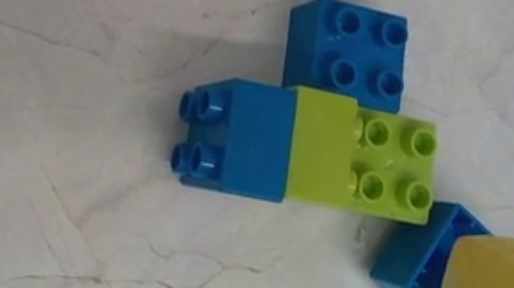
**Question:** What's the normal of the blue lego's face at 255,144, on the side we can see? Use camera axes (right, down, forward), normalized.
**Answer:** [0.43, -0.01, -0.90]

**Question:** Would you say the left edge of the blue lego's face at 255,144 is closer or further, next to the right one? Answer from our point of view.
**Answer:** Closer

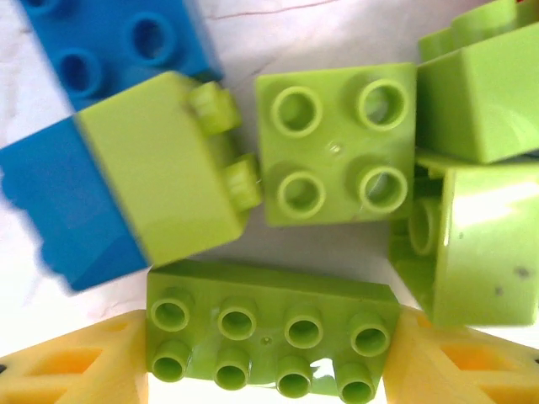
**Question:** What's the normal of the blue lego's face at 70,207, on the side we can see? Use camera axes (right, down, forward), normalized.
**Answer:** [-0.05, 0.26, -0.96]

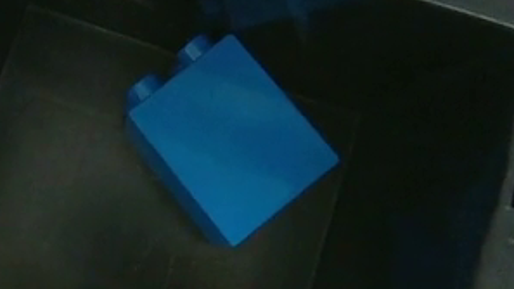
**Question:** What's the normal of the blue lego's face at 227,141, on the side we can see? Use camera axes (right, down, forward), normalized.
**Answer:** [0.18, -0.06, -0.98]

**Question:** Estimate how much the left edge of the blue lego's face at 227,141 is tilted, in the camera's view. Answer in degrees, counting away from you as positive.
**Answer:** -8

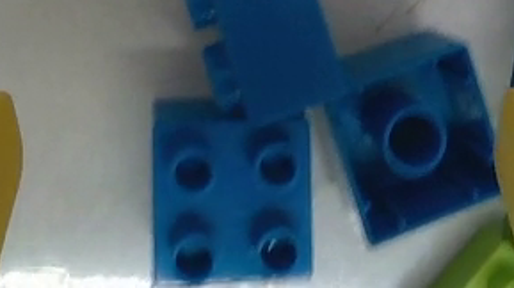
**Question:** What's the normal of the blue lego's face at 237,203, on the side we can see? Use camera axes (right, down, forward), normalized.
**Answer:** [0.10, 0.29, -0.95]

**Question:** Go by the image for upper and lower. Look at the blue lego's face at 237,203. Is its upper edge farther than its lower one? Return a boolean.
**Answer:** False

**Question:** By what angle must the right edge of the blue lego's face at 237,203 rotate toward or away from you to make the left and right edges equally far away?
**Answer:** Turn it 4° toward me

